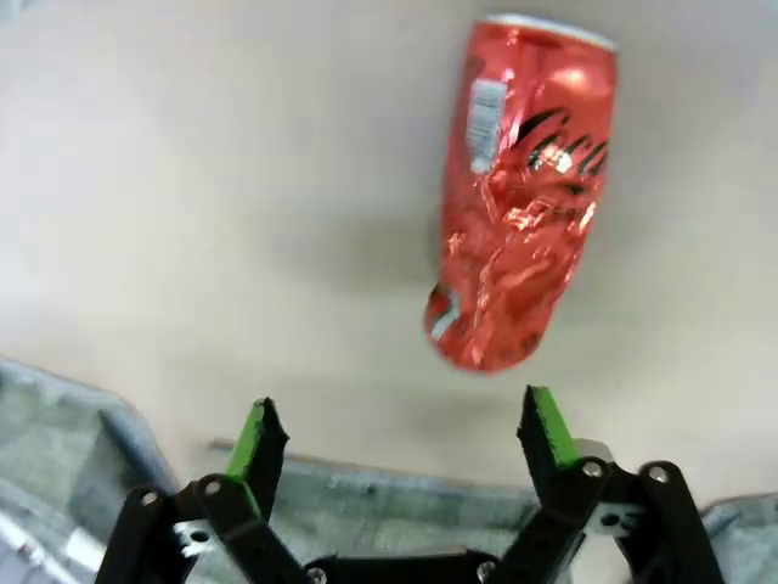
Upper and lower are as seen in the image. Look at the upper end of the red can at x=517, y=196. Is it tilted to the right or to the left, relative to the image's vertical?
to the right
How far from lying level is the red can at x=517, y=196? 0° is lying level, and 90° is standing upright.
3°
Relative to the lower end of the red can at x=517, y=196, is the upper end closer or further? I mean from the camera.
closer
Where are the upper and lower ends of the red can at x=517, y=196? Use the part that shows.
x=545, y=18 and x=476, y=373
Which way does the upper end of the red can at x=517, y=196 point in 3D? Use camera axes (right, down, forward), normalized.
(0.10, -0.88, -0.46)
